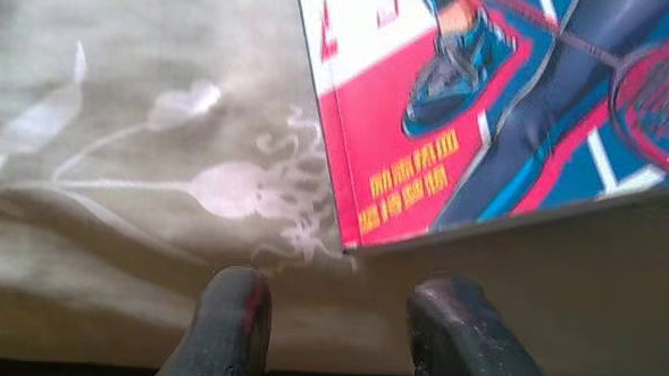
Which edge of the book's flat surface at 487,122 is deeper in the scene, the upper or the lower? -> upper
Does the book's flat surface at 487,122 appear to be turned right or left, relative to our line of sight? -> left
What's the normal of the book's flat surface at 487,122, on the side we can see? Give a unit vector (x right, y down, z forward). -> x=-0.45, y=-0.29, z=-0.85
